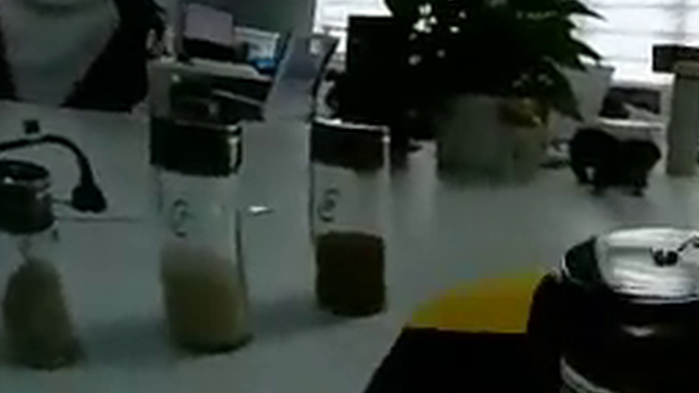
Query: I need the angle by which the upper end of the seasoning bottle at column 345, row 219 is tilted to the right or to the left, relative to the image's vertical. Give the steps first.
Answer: Ends: upper column 344, row 123; lower column 353, row 315
Result: 3 degrees left
